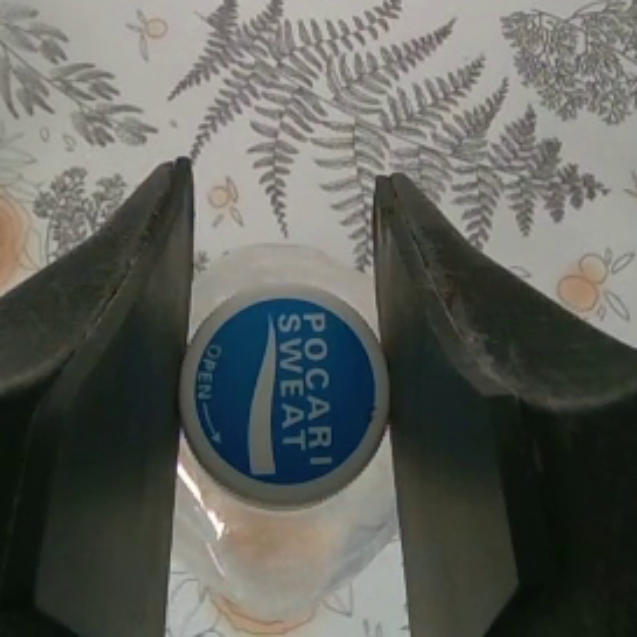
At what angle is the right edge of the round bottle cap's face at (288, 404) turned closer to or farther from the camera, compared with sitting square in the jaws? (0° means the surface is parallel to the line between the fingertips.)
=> 1° farther
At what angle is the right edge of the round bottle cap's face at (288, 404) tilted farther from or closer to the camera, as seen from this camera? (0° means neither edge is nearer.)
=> 1° farther
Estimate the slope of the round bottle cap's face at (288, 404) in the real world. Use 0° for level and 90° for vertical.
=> 7°
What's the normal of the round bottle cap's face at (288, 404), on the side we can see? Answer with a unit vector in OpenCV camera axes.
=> [0.04, -0.21, -0.98]
